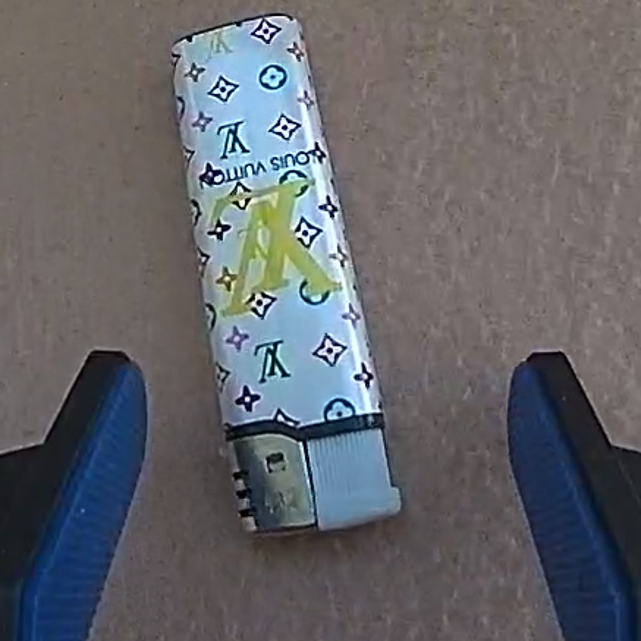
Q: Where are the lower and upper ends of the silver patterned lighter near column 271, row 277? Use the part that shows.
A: column 314, row 533 and column 233, row 20
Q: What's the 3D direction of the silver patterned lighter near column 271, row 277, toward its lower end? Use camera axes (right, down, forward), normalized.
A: (0.17, 0.96, -0.22)
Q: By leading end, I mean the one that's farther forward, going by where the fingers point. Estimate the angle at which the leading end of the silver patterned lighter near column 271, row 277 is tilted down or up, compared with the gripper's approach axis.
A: 51 deg up.
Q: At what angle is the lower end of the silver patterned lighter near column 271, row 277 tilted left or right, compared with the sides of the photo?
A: 9 deg right.
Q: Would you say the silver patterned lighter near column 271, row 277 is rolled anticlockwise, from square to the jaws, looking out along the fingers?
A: Yes.
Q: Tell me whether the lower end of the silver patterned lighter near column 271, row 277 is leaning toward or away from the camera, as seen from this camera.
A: Toward the camera.
